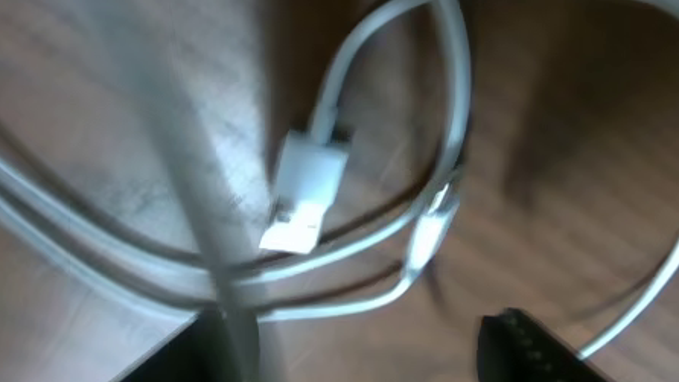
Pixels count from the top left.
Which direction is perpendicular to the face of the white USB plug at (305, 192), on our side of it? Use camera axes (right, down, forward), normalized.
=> (-0.07, 0.59, -0.80)
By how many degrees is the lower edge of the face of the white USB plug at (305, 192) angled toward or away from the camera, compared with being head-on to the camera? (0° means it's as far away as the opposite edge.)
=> away by 37 degrees
